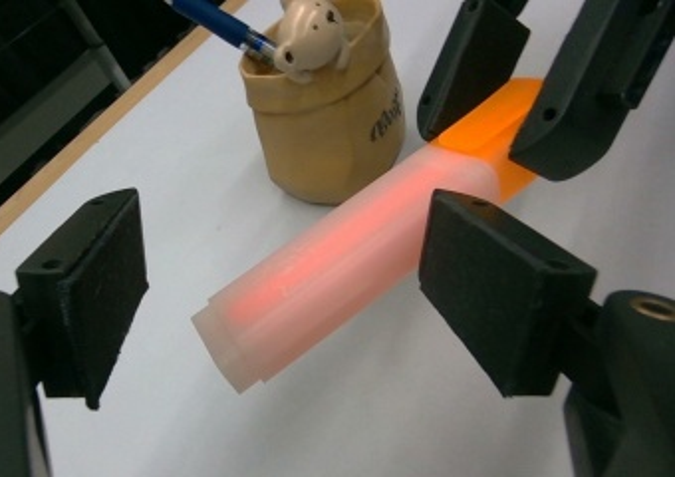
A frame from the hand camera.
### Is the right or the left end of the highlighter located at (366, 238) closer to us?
left

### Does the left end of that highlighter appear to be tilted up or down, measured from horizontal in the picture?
down

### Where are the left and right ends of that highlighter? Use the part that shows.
(215, 363) and (546, 87)

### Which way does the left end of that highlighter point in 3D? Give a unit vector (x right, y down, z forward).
(-0.75, 0.63, -0.17)

